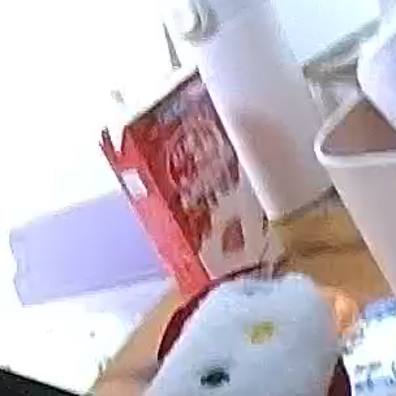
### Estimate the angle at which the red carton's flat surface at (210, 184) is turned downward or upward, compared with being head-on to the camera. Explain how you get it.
Normal (right, down, forward): x=0.54, y=-0.02, z=-0.84
Result: up by 2°

